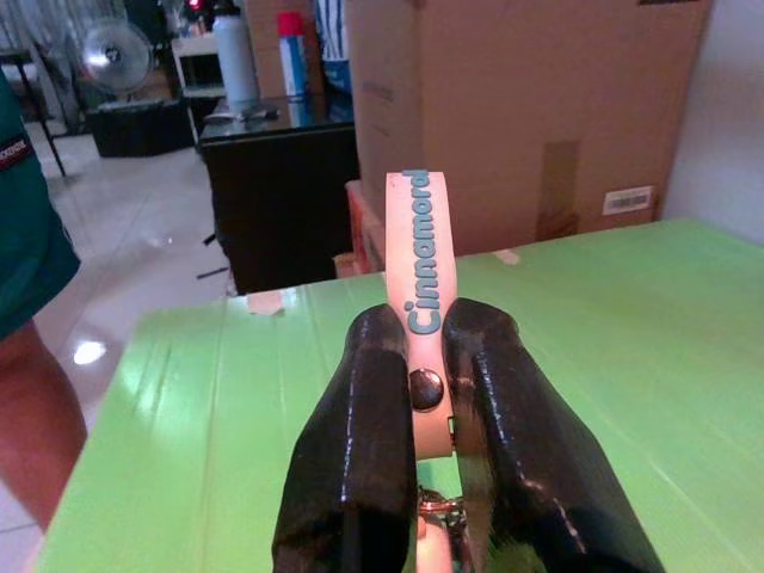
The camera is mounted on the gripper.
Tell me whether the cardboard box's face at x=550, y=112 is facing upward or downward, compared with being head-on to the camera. Down
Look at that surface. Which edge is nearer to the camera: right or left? Left
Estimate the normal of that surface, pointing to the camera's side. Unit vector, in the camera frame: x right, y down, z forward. [0.26, 0.46, -0.85]
